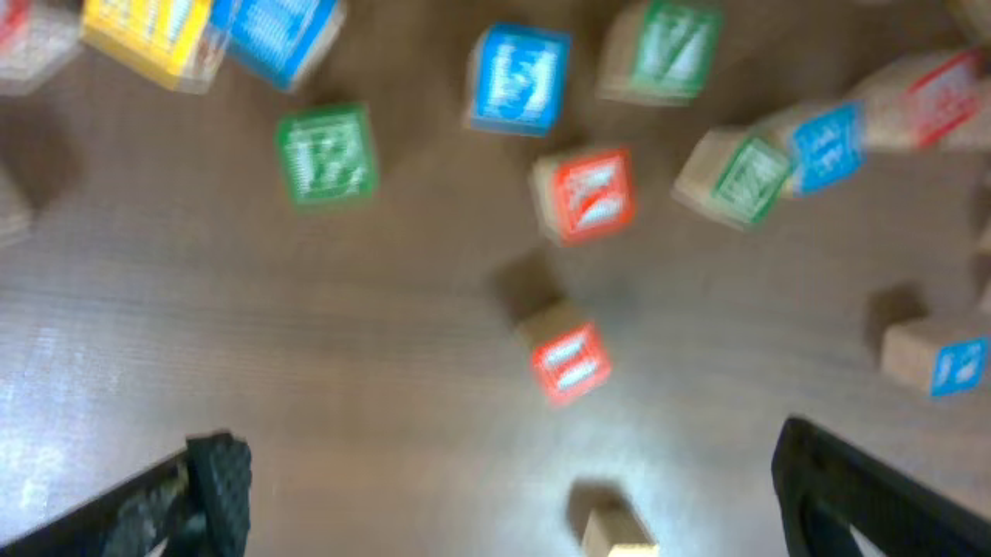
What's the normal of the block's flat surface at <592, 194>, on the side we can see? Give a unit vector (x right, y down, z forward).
(0.17, 0.32, -0.93)
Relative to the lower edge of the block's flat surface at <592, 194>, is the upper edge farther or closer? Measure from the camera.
Closer.
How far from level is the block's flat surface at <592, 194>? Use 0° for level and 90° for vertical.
1 degree.
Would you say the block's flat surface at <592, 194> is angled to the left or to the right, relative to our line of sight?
To the right.
